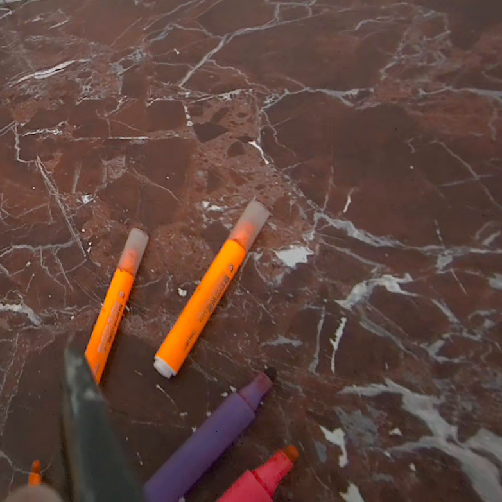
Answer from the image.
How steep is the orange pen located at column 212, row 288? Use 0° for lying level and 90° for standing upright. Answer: 1 degree
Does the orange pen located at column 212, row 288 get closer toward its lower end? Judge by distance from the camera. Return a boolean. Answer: true
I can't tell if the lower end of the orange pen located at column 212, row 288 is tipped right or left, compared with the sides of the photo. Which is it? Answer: left
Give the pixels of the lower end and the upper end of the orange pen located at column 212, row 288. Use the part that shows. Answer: column 161, row 374 and column 261, row 203
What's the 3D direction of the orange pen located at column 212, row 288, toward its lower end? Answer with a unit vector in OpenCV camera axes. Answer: (-0.47, 0.78, -0.41)
